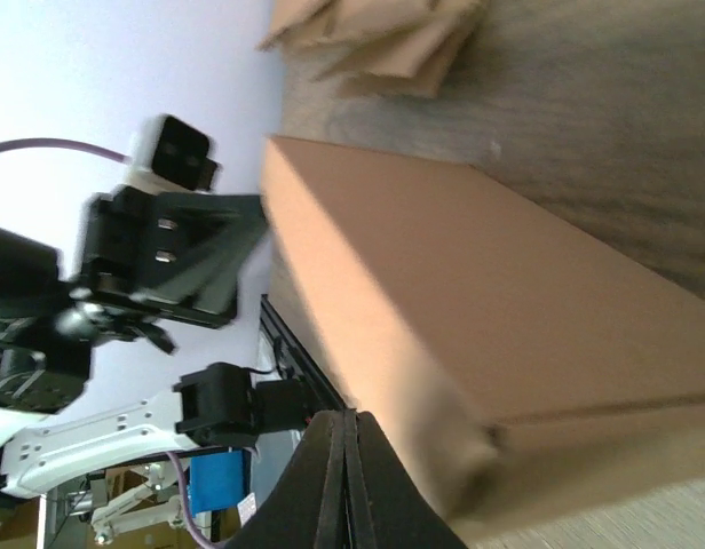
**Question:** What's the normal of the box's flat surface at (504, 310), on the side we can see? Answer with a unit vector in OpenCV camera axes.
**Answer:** (0.24, -0.86, -0.46)

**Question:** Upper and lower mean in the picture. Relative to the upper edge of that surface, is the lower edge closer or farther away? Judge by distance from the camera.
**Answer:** closer

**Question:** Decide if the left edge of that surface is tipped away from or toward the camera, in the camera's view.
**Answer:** toward

